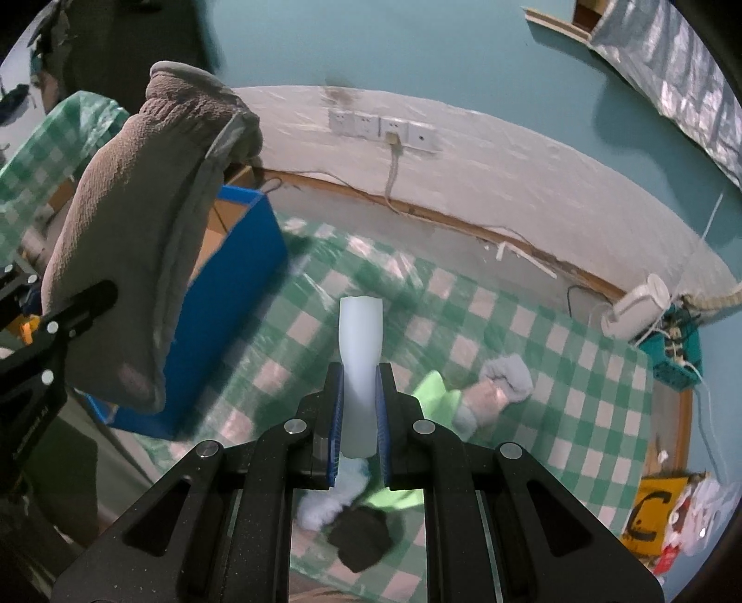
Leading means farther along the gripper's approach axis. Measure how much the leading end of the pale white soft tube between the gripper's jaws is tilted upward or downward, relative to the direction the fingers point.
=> 66 deg upward
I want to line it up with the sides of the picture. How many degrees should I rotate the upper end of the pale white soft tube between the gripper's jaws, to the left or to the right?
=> Turn it 1 deg to the left
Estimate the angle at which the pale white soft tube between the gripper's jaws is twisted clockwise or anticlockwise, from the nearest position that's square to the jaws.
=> 1 deg clockwise
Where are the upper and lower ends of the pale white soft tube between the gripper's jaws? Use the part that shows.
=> 362,296 and 358,458
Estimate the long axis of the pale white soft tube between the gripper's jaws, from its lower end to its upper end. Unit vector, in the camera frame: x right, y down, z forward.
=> [0.01, -0.99, 0.16]
